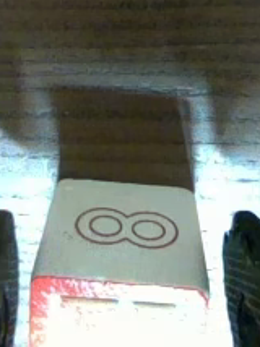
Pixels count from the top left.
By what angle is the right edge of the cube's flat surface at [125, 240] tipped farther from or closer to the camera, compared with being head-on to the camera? 6 deg farther.
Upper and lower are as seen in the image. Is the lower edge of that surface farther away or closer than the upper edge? Closer.
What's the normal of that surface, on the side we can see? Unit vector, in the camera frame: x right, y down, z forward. x=0.07, y=-0.82, z=-0.57
